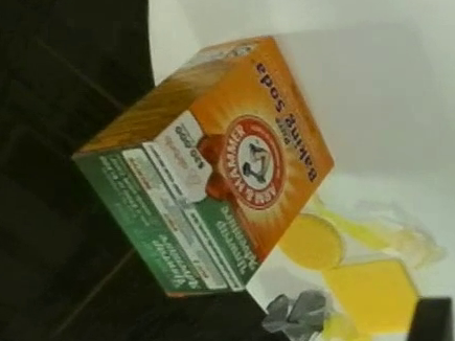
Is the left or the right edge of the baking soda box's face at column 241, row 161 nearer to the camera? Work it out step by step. Normal (right, down, forward): (0.76, -0.14, -0.63)
Result: the left edge
